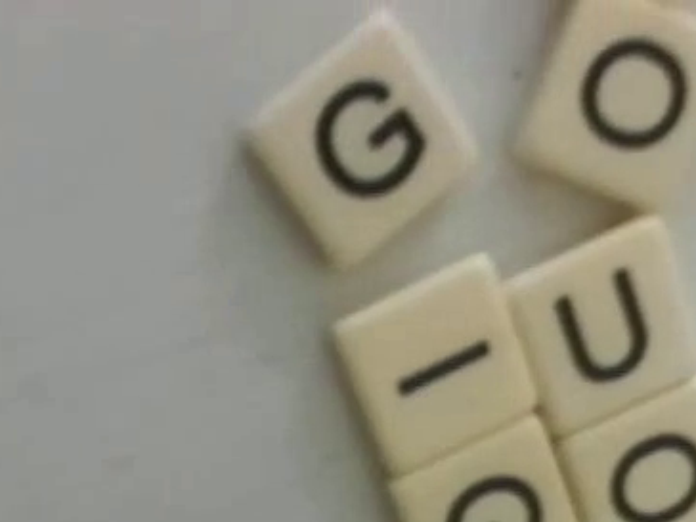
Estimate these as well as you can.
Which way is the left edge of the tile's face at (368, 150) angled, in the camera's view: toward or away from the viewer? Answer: Toward.
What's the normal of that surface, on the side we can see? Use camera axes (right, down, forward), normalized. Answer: x=0.27, y=-0.01, z=-0.96
